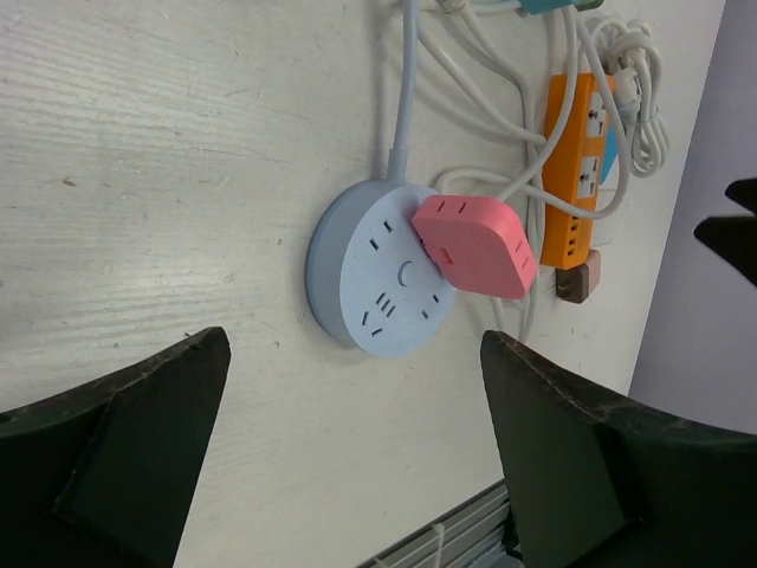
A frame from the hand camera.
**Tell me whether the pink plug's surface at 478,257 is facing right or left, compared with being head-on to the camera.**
left

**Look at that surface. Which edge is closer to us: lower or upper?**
upper

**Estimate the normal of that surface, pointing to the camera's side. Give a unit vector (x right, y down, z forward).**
(-0.51, 0.78, -0.37)

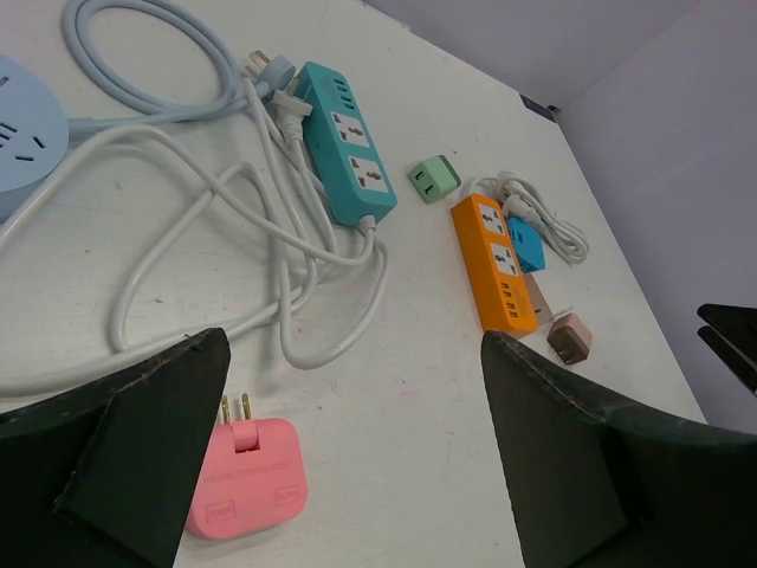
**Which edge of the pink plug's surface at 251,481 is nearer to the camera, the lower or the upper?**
lower

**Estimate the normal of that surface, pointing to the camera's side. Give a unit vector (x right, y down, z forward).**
(0.58, -0.46, -0.68)

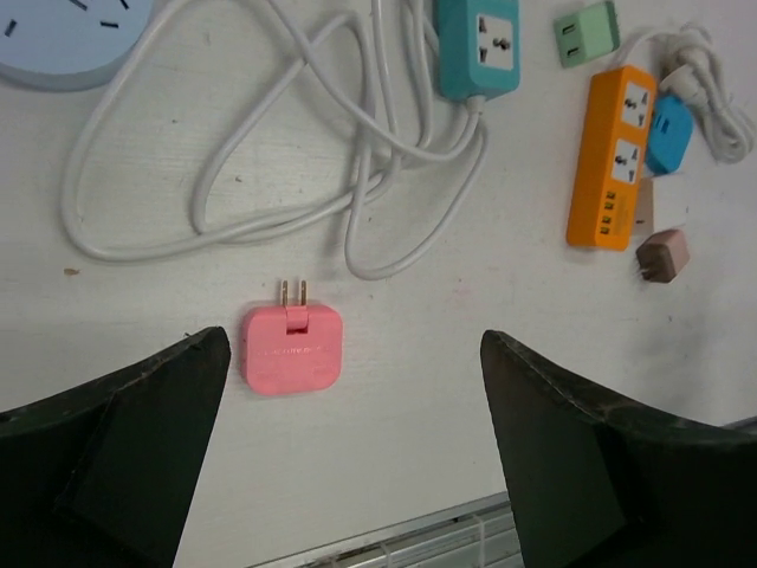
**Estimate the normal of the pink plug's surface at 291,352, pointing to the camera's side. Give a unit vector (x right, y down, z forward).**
(0.47, 0.07, -0.88)

